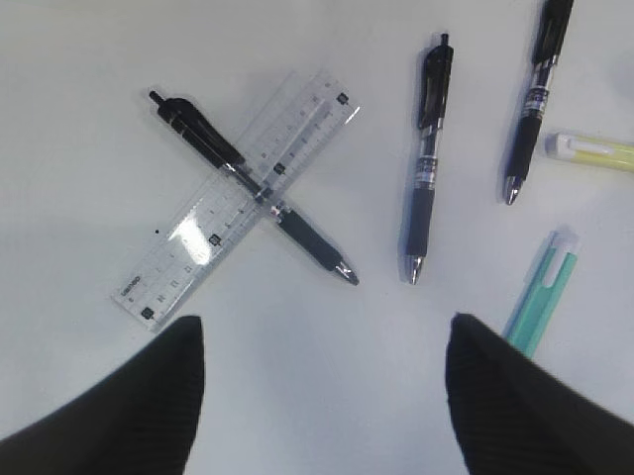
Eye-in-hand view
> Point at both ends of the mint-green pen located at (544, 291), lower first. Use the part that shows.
(518, 352) and (570, 230)
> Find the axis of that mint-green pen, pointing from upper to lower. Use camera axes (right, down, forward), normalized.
x=-0.44, y=0.89, z=-0.10
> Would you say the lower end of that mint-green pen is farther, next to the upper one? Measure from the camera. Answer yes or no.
No.
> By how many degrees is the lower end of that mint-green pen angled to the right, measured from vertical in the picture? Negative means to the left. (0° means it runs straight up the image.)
-23
